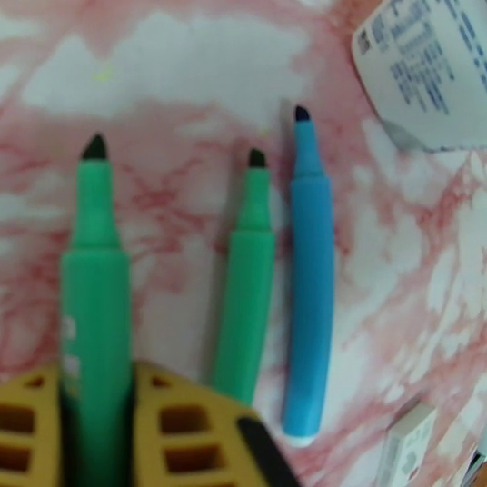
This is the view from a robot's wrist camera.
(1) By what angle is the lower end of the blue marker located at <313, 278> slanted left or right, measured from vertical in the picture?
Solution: 1 degree left
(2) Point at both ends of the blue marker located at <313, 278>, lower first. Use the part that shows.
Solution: <295, 445> and <301, 106>
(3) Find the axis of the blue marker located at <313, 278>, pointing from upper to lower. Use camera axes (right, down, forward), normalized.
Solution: (0.04, 1.00, 0.02)
